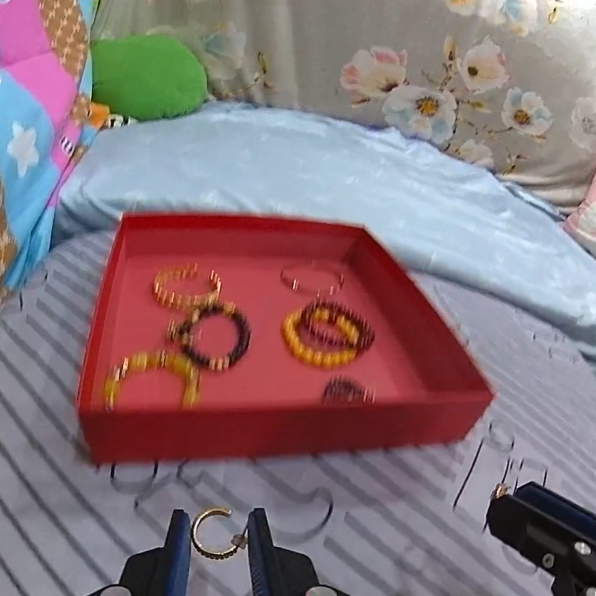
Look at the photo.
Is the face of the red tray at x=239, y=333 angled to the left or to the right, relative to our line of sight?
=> to the right
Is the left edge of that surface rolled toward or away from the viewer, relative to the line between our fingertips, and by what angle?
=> toward the viewer by 3 degrees
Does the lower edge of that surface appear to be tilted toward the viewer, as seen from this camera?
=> yes
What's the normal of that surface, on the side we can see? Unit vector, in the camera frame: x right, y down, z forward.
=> x=0.20, y=-0.83, z=-0.52
